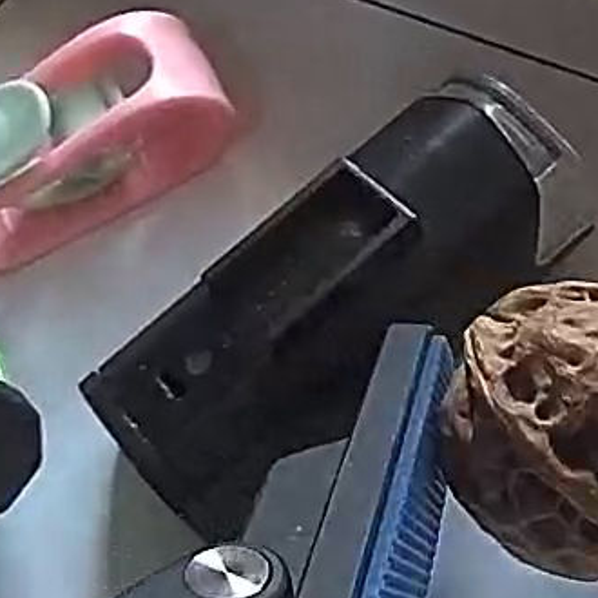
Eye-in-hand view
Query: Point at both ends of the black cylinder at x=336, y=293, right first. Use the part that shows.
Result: x=540, y=115 and x=133, y=469
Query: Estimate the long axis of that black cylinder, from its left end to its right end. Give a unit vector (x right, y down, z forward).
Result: [0.75, -0.65, 0.12]
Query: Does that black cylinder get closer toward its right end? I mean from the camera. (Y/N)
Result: N
